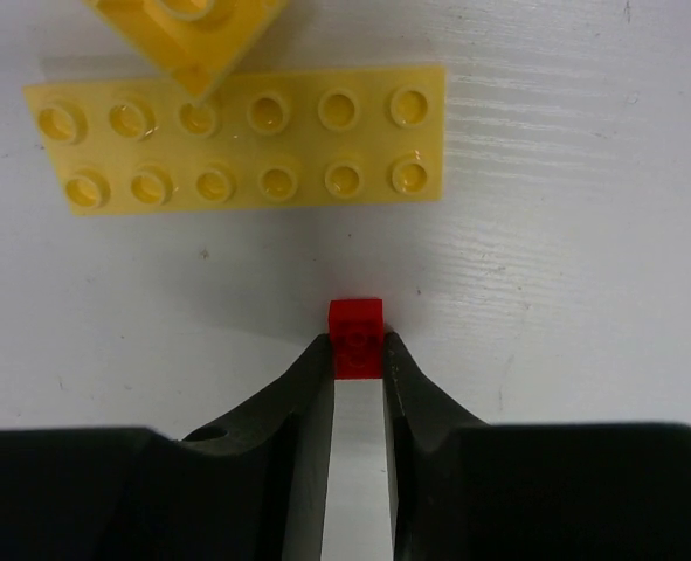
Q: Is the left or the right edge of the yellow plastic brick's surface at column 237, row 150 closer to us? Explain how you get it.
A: Normal (right, down, forward): x=-0.08, y=0.55, z=-0.83
Result: The right edge.
